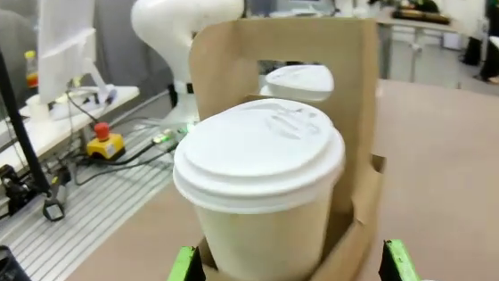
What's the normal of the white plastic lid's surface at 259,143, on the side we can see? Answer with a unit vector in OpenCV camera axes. x=-0.11, y=-0.82, z=-0.56
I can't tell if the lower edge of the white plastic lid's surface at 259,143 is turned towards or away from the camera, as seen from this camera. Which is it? Towards.
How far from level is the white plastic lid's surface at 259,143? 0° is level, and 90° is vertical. 7°.
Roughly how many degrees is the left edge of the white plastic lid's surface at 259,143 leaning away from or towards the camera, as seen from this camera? 9° away.
